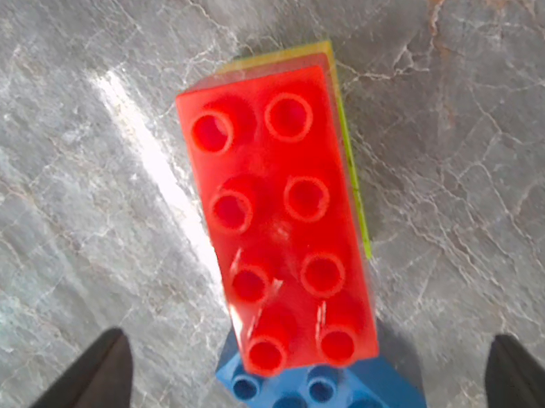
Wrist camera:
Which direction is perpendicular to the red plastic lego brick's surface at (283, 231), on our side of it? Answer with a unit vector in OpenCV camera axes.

(-0.08, 0.38, -0.92)

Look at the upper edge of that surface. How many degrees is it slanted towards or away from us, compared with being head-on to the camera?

26 degrees towards

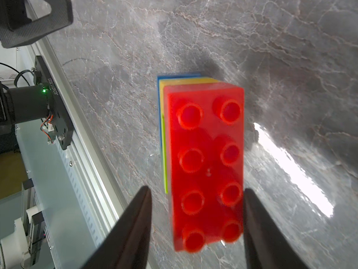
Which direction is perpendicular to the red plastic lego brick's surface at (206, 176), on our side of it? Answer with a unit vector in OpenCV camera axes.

(0.07, 0.23, -0.97)

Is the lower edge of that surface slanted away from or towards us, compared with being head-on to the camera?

away

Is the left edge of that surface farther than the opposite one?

nope

